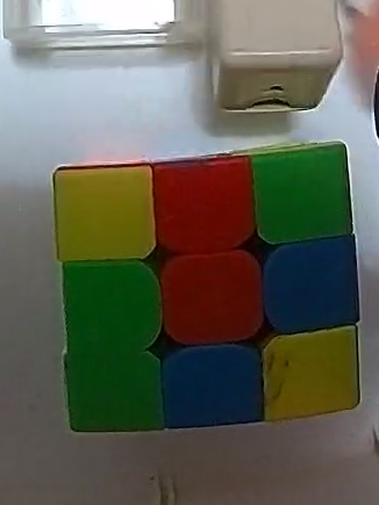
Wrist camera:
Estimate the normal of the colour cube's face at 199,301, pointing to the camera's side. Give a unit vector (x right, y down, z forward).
[0.02, 0.16, -0.99]

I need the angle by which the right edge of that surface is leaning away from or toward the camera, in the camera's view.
2 deg away from the camera

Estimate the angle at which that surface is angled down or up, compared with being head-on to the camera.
13 deg down

